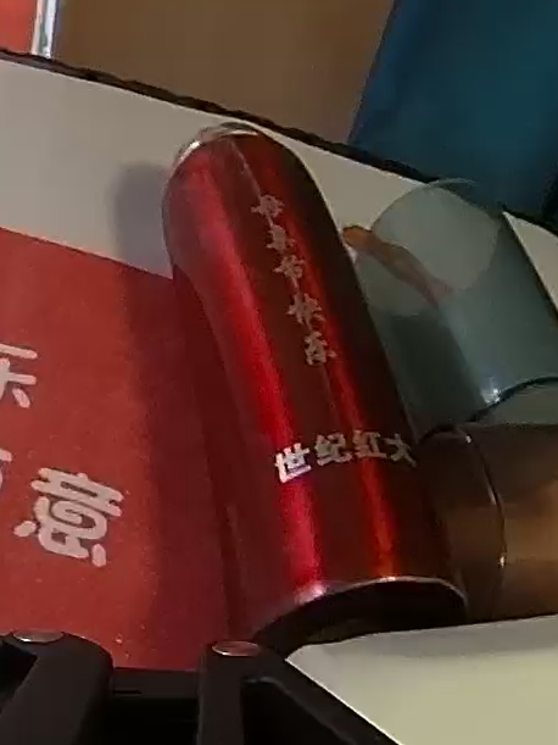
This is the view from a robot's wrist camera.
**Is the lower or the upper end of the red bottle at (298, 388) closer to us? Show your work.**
Ends: upper (211, 127); lower (352, 656)
Axis, lower to upper (right, down, forward): x=-0.20, y=-0.71, z=0.68
Result: lower

